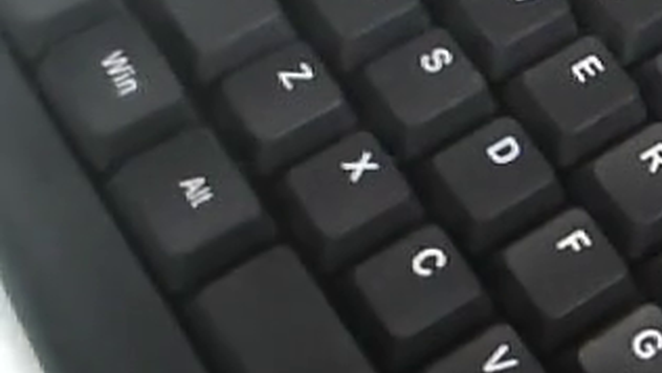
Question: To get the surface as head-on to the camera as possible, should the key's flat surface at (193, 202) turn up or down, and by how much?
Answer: turn it down by 29°

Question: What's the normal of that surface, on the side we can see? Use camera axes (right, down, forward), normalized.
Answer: x=-0.24, y=-0.47, z=-0.85

